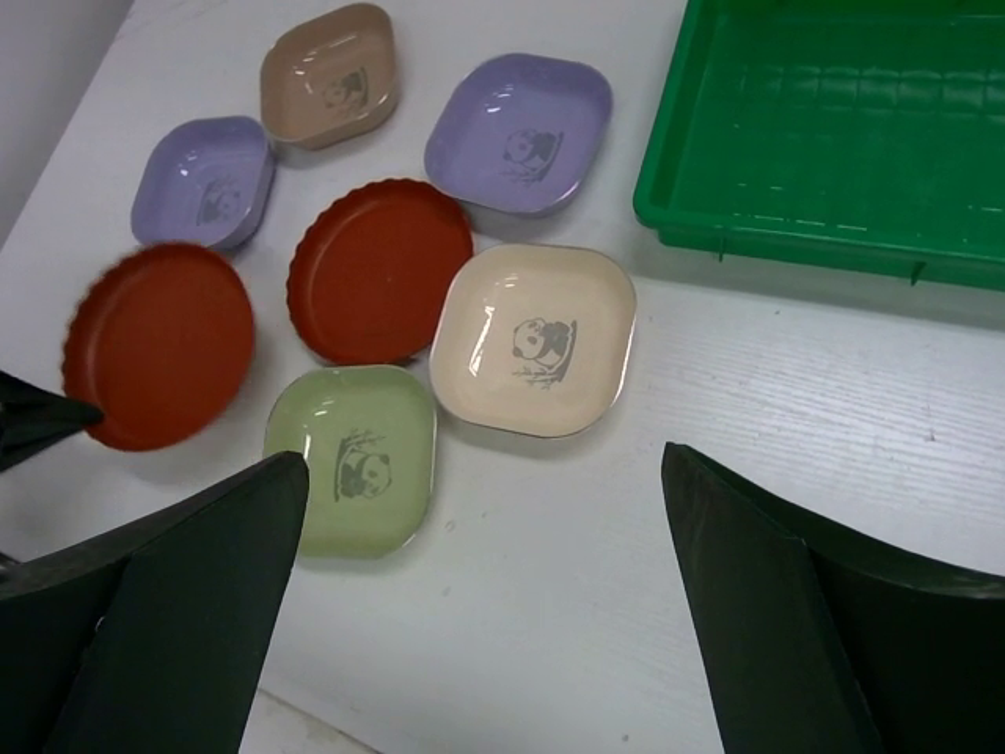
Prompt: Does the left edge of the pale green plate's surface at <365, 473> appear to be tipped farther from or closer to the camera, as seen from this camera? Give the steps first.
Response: Normal (right, down, forward): x=-0.29, y=-0.29, z=-0.91
Result: Farther from the camera

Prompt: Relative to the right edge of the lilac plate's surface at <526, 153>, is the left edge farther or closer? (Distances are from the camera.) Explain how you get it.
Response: Normal (right, down, forward): x=-0.29, y=-0.28, z=-0.92
Result: Farther

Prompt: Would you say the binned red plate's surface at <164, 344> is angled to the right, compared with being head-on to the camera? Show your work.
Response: Normal (right, down, forward): x=-0.22, y=-0.19, z=-0.96
Result: No

